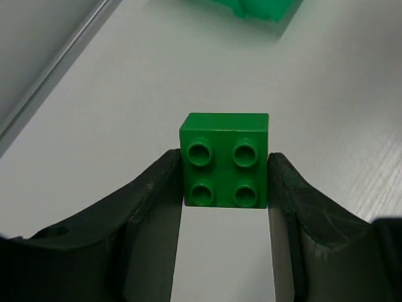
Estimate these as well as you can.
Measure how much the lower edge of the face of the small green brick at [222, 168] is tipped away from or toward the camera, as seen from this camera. away from the camera by 25°
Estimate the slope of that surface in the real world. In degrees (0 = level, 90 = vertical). 41°
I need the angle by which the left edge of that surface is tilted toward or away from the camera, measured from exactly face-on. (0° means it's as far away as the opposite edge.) away from the camera by 8°
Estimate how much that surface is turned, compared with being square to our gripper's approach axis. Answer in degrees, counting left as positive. 5
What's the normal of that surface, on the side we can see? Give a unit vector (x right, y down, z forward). (-0.17, 0.38, -0.91)
